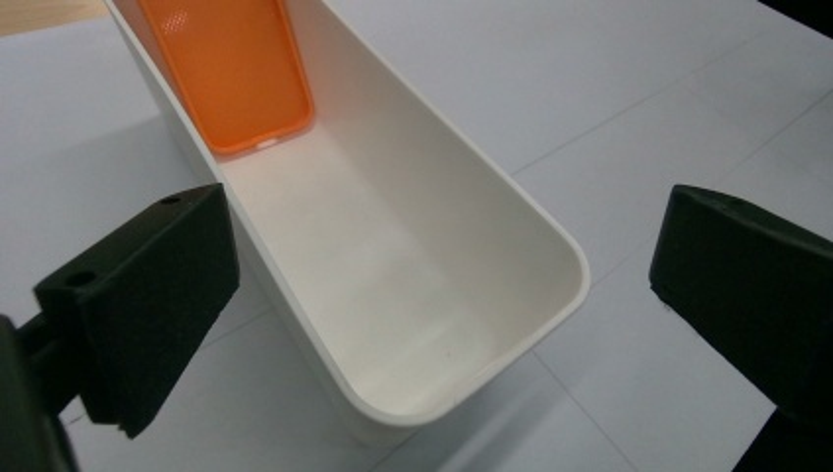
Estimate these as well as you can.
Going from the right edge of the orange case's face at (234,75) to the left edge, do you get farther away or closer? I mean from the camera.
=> closer
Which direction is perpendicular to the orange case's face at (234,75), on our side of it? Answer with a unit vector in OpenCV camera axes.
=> (0.52, 0.37, -0.77)
